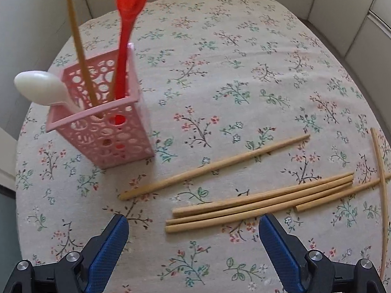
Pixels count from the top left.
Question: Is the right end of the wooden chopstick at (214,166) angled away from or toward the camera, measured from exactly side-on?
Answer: away

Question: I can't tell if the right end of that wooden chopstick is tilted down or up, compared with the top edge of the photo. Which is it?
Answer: up

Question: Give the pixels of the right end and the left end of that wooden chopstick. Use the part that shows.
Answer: (309,134) and (119,197)

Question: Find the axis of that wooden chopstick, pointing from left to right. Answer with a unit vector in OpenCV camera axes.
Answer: x=0.95, y=-0.29, z=0.14

